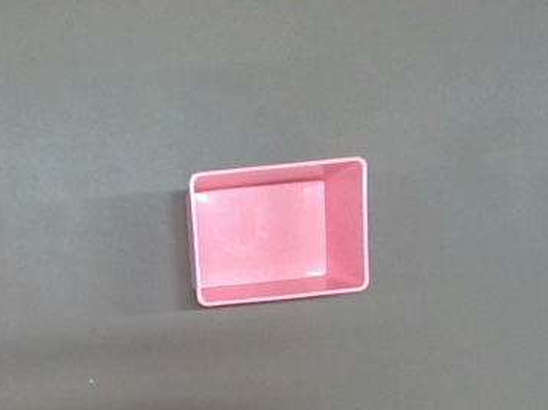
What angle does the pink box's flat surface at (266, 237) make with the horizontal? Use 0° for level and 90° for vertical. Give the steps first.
Normal (right, down, forward): (0.29, -0.04, -0.96)
Up: (0.29, -0.06, -0.96)
Result: 1°
